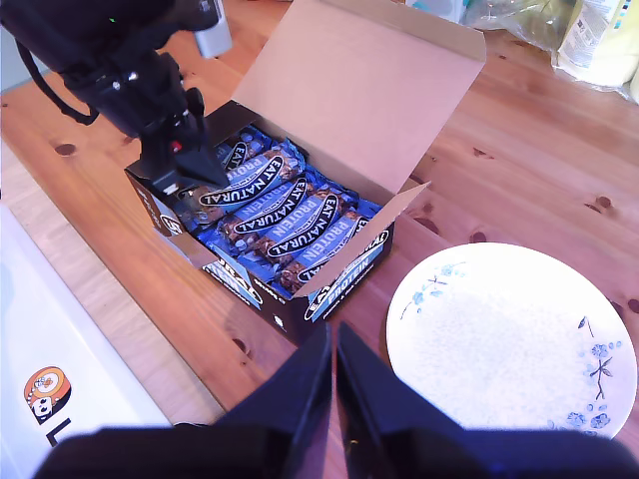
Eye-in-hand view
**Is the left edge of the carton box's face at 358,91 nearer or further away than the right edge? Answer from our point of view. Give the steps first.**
Normal (right, down, forward): x=-0.40, y=-0.20, z=-0.89
Result: further away

